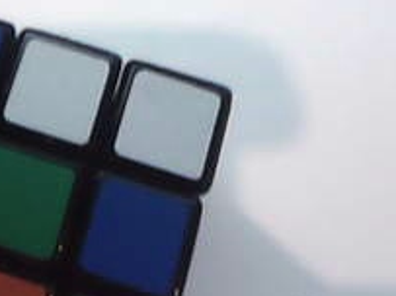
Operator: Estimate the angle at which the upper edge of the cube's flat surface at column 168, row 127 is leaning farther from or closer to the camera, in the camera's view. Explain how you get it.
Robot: Normal (right, down, forward): [0.22, -0.11, -0.97]
Result: farther by 7 degrees
